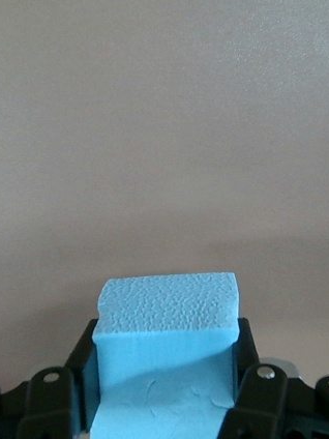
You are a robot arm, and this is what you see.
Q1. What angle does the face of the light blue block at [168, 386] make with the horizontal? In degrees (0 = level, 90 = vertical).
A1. 3°

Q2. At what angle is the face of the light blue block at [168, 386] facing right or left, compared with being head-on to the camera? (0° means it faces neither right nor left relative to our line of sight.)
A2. 3° left

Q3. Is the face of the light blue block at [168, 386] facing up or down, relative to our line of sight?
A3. down

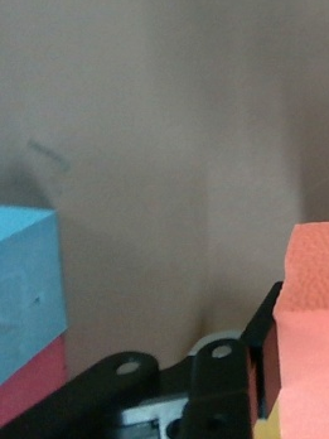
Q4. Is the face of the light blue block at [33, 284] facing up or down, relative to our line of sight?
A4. down

